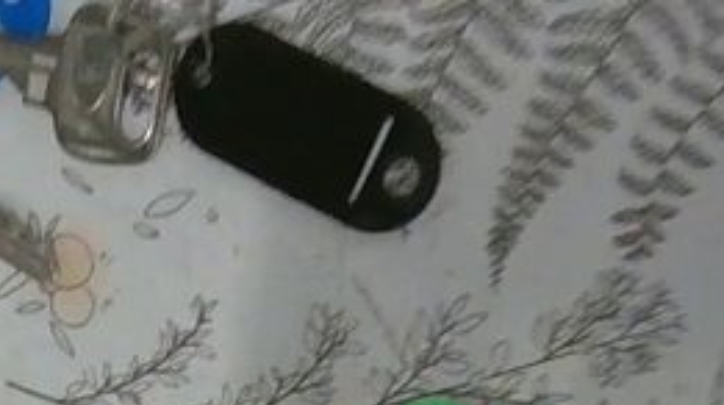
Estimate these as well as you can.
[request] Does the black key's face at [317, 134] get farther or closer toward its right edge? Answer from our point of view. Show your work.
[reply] Normal (right, down, forward): (-0.19, -0.12, -0.97)
Result: Closer
